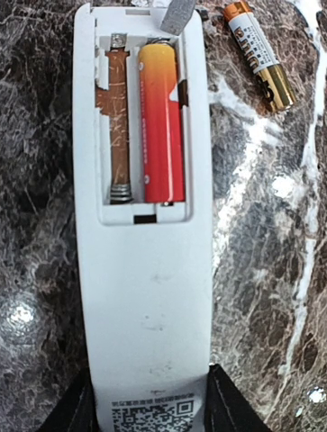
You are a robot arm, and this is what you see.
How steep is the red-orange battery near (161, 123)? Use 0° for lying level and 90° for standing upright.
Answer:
2°
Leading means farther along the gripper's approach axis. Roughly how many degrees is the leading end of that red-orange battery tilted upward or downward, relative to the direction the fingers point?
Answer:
72° up
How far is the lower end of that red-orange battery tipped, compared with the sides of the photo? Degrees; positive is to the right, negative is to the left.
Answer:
4
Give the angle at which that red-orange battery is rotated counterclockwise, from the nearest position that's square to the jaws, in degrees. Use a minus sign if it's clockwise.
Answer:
2
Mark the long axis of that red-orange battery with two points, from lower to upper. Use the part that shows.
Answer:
(166, 203) and (155, 43)
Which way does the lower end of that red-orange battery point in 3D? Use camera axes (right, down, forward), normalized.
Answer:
[0.05, 0.99, 0.11]
